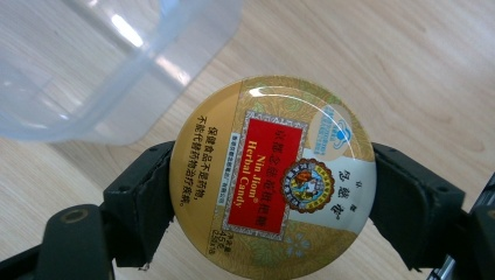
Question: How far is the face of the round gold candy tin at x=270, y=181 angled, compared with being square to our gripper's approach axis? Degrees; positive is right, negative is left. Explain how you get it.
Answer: Normal (right, down, forward): [-0.02, 0.01, -1.00]
Fingers: [-0.01, -0.30, 0.96]
Result: -2

